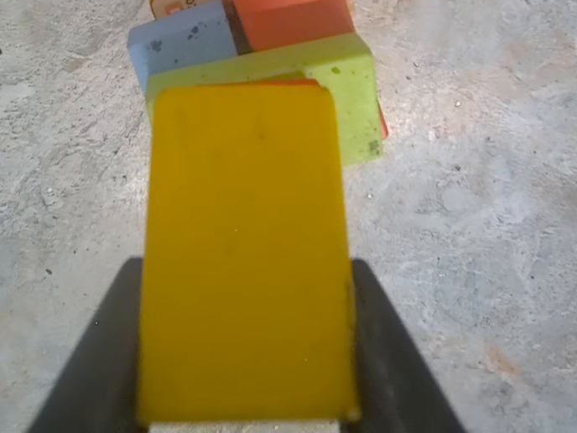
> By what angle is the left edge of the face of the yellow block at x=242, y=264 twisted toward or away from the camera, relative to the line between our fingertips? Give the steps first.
Normal (right, down, forward): [0.11, -0.13, -0.99]
Line between the fingertips: [1.00, -0.02, 0.09]
Result: 1 degree toward
